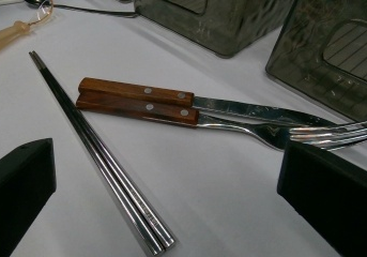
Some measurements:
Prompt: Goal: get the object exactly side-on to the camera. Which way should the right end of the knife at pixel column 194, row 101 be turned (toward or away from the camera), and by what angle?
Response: turn it 3° toward the camera

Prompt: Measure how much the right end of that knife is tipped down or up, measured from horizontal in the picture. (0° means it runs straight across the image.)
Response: 10° down

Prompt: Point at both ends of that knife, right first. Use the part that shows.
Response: column 333, row 125 and column 79, row 82

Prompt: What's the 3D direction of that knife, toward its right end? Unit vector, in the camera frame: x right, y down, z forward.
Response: (0.98, 0.19, 0.01)

